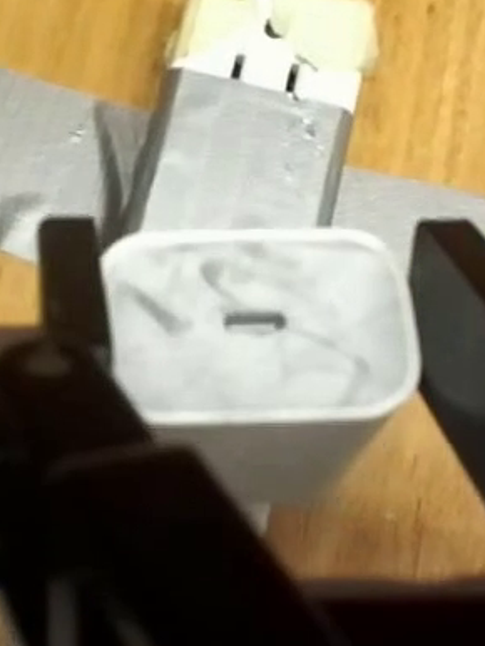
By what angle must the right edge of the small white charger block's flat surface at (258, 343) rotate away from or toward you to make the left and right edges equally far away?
Turn it 4 degrees toward me.
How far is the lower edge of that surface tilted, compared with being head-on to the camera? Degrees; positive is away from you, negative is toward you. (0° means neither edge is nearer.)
-21
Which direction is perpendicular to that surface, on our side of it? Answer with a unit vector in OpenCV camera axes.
(0.05, -0.37, -0.93)
